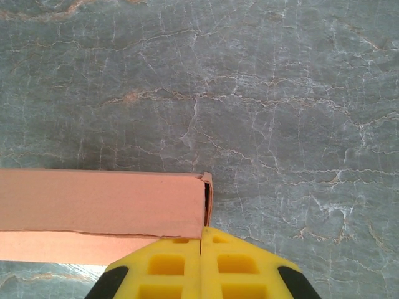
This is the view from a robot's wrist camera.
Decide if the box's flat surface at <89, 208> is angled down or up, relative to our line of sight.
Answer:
up
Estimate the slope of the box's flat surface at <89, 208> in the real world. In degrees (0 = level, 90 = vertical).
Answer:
35°
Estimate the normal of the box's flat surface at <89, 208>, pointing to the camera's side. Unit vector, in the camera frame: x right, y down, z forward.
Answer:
[-0.06, -0.64, -0.76]
